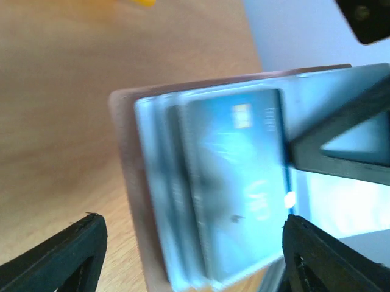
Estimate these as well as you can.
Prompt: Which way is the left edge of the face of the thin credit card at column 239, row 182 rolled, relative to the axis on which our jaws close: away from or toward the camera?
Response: toward the camera

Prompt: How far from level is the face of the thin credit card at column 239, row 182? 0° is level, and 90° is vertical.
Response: 33°

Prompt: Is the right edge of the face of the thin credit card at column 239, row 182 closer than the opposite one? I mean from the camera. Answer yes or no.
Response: no

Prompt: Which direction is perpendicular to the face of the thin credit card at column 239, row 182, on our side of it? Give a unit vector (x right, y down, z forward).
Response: x=0.42, y=0.04, z=-0.91

